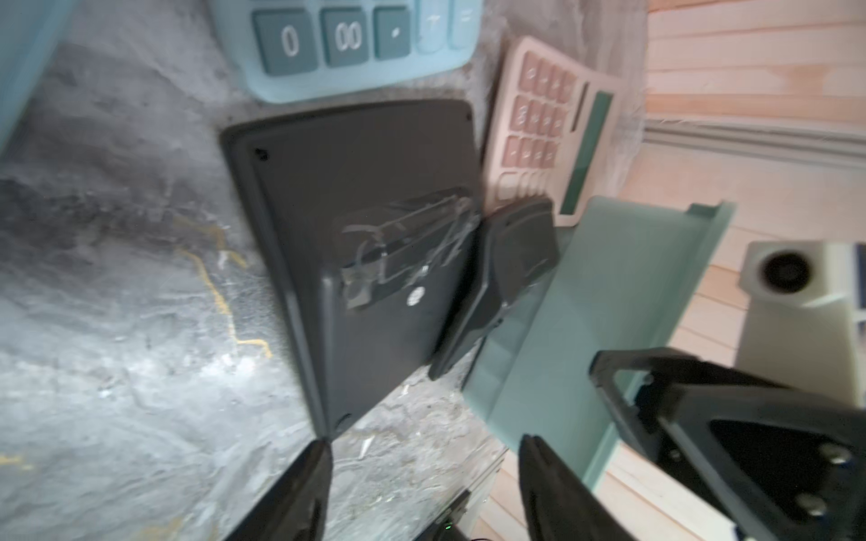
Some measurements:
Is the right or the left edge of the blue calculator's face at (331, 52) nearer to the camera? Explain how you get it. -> Normal (right, down, forward): x=0.73, y=0.46, z=-0.50
Result: The left edge.
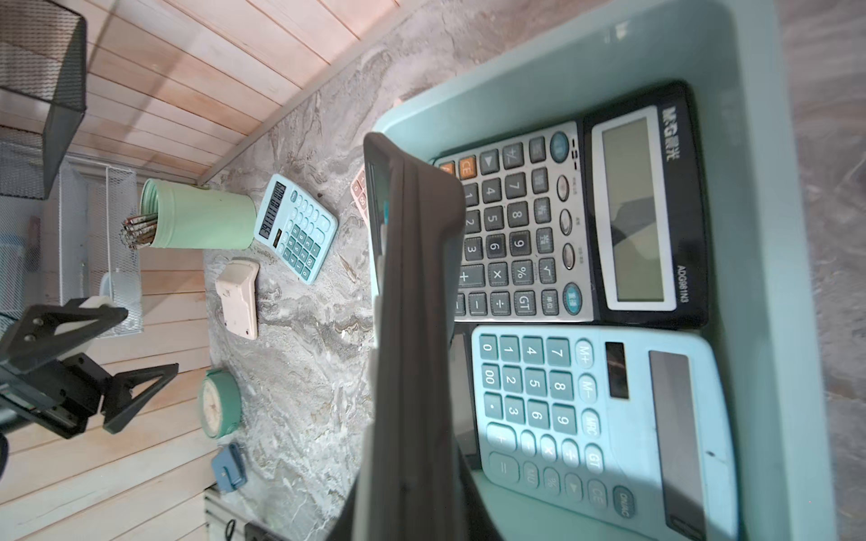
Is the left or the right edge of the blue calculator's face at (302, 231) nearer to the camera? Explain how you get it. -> Normal (right, down, forward): x=-0.41, y=0.11, z=-0.90
Result: The right edge.
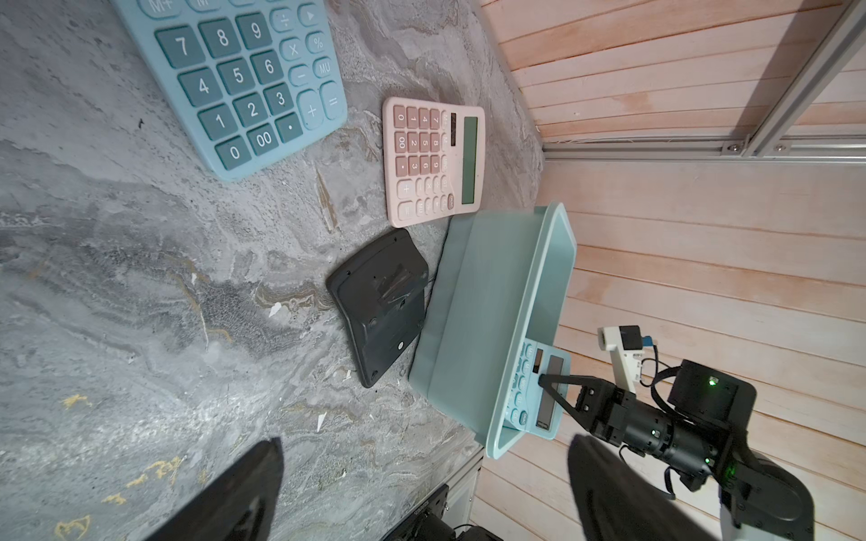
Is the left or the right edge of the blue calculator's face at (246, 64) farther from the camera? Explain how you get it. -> Normal (right, down, forward): x=0.84, y=0.30, z=-0.46
Result: The right edge.
